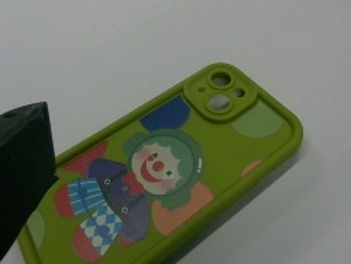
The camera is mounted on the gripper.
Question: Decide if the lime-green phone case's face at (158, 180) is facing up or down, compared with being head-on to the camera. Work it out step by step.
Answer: Normal (right, down, forward): x=-0.08, y=-0.53, z=-0.85
Result: up

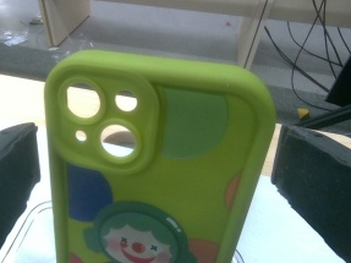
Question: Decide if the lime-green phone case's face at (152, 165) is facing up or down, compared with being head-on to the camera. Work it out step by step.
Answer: Normal (right, down, forward): x=-0.04, y=0.44, z=-0.90
Result: down

